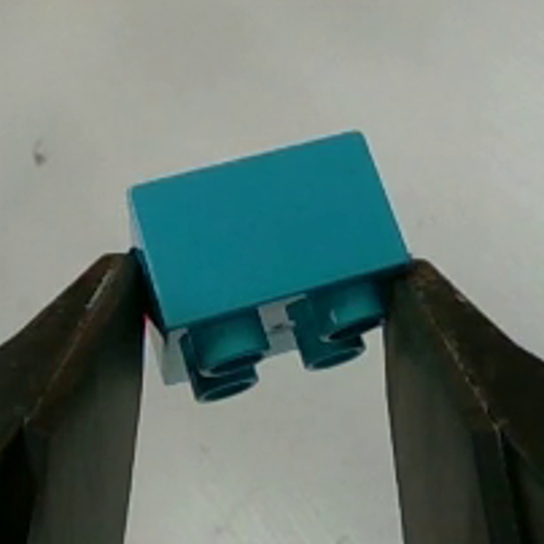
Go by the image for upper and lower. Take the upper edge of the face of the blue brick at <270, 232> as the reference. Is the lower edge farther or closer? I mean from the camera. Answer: Closer
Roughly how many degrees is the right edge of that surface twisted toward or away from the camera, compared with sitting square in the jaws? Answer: 3° away
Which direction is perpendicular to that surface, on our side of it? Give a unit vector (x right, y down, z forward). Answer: [0.04, -0.33, -0.94]
